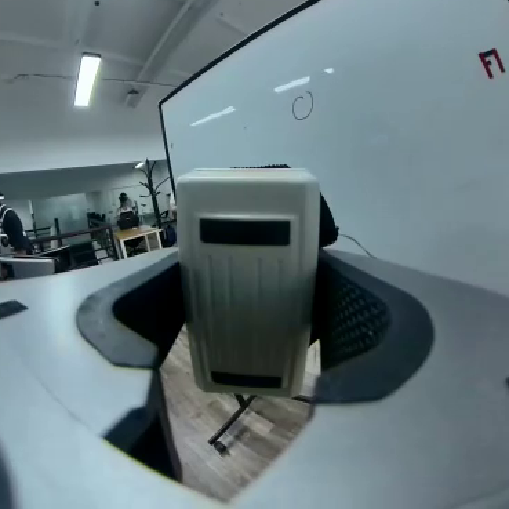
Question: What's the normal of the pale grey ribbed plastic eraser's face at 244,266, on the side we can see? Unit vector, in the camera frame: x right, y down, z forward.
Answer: (-0.01, 0.43, -0.90)

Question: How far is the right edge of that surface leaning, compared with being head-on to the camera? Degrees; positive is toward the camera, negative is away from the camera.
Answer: 4

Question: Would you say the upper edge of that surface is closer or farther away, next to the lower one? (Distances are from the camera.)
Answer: Closer.

